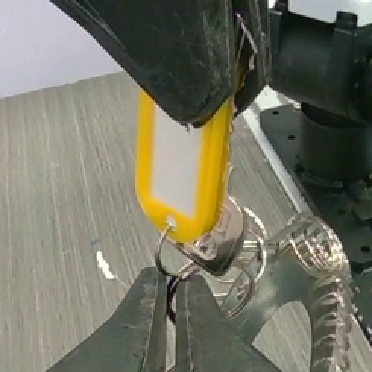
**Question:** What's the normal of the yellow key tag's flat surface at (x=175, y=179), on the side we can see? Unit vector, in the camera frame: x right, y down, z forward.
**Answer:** x=-0.63, y=0.33, z=-0.71

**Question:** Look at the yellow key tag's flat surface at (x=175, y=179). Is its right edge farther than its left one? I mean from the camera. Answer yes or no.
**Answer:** no

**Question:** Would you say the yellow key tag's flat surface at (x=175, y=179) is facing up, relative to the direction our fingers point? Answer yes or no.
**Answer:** yes

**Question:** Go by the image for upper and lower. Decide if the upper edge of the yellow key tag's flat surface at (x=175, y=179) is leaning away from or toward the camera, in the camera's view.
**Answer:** toward

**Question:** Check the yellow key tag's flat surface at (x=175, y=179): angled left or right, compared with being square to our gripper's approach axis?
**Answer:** left

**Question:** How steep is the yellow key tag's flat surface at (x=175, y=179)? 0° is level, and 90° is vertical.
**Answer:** 74°

